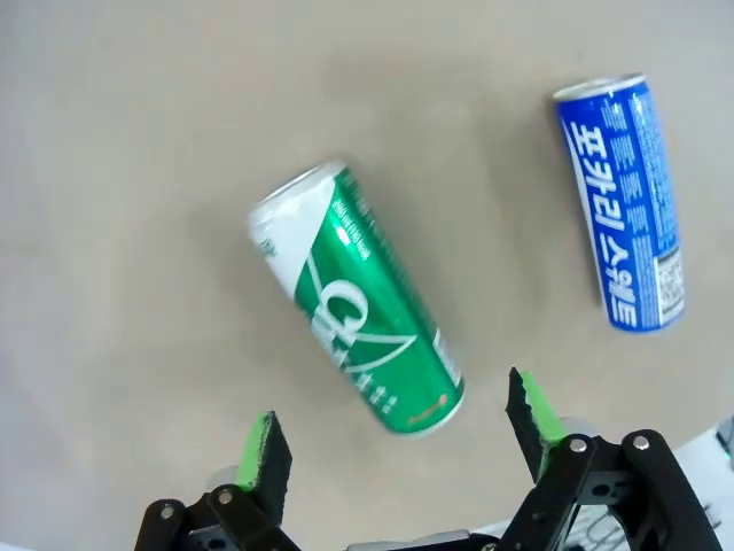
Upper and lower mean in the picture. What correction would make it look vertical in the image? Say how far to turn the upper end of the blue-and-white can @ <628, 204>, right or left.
turn it right by 13°
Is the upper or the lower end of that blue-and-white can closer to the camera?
upper
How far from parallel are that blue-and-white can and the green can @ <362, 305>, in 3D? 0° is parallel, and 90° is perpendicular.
4°
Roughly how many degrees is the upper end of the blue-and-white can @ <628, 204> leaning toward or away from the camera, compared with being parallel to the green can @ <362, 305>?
away by 3°
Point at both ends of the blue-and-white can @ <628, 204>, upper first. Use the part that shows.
<591, 80> and <649, 332>
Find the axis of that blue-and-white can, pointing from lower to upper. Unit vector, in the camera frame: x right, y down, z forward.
[-0.41, -0.86, -0.29]
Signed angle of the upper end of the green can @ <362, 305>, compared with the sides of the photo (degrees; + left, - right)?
31
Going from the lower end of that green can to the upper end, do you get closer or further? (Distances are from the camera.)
closer
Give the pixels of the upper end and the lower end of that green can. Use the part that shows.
<289, 180> and <436, 428>
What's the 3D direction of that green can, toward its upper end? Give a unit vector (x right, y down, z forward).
[-0.47, -0.83, -0.30]
